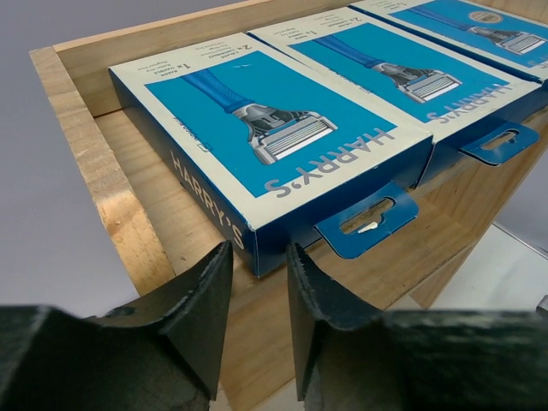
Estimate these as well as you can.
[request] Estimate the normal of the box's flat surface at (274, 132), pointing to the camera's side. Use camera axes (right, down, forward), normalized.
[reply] x=-0.01, y=-0.69, z=-0.73
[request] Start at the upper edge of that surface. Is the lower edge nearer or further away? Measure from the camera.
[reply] nearer
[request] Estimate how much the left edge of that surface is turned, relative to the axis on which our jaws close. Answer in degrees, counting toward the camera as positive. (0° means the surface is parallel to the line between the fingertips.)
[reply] -1
